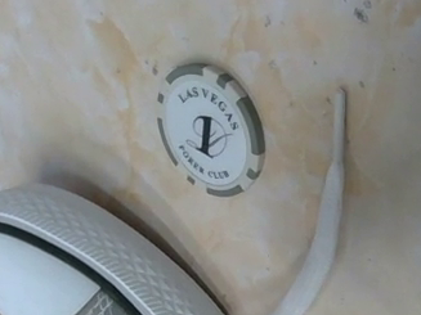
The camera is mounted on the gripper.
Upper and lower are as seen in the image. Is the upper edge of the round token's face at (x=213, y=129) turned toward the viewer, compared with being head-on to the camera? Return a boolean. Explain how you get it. Normal (right, down, forward): (-0.65, 0.33, -0.68)
Result: true
